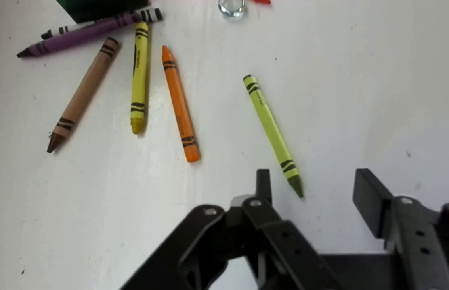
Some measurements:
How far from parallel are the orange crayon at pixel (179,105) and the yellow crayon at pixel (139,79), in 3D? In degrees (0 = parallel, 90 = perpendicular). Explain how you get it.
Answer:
Ends: lower (194,161); upper (164,45)
Axis, upper to lower (right, down, forward): x=0.26, y=0.91, z=-0.32
Other ends: upper (142,21); lower (136,134)
Other axis, lower to upper: x=-0.03, y=-0.96, z=0.29
Result: 13°.
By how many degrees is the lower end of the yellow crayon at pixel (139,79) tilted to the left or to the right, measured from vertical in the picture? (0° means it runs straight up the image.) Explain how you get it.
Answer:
Ends: lower (136,134); upper (142,21)
Result: Left by 3°.
